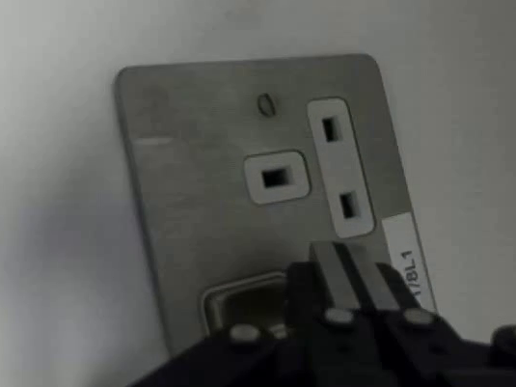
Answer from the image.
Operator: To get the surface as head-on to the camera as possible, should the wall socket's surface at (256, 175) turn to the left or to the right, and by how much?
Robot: turn it 32° to the left
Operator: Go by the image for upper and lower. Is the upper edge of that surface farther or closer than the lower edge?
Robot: farther
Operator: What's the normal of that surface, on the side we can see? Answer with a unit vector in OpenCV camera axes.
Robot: x=0.52, y=-0.19, z=-0.84
